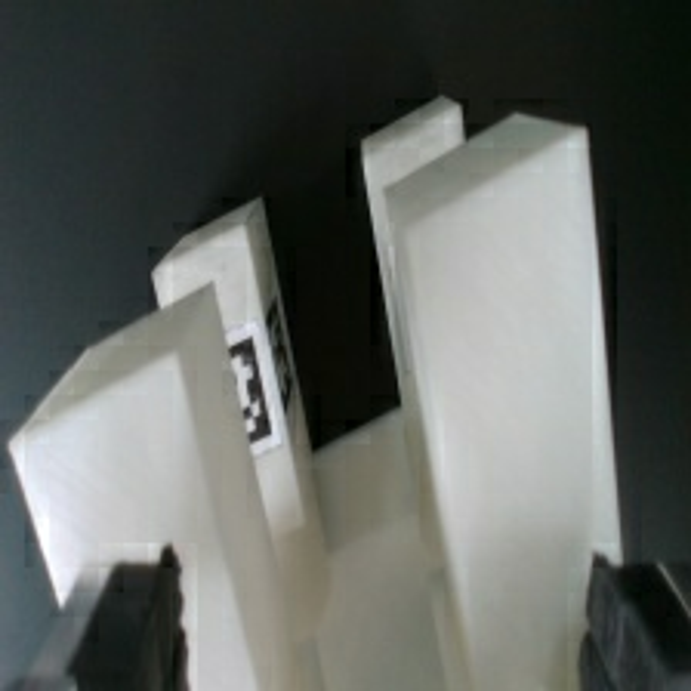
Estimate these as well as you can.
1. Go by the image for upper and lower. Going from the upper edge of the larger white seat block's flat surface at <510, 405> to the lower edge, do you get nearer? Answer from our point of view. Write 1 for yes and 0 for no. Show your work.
Normal (right, down, forward): x=0.01, y=0.32, z=-0.95
Result: 0
